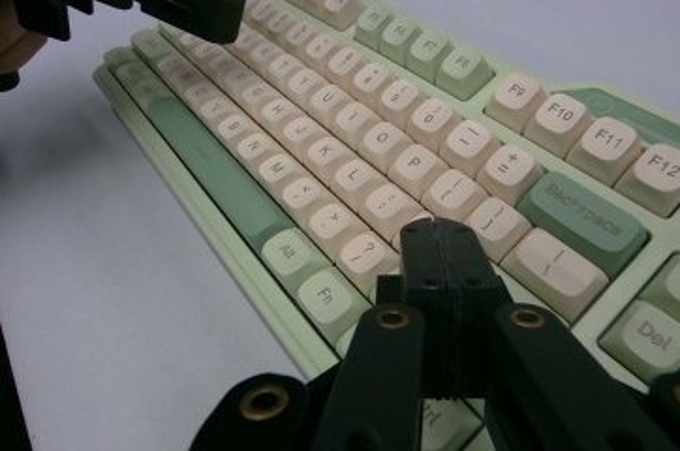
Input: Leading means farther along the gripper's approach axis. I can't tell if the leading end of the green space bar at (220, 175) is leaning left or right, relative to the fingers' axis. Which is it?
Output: Left
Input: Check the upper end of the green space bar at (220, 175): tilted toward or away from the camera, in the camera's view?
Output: Away from the camera
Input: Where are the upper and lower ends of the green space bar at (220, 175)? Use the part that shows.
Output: (154, 101) and (277, 239)
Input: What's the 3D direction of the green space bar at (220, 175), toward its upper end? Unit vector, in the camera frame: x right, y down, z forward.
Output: (-0.59, -0.57, 0.58)
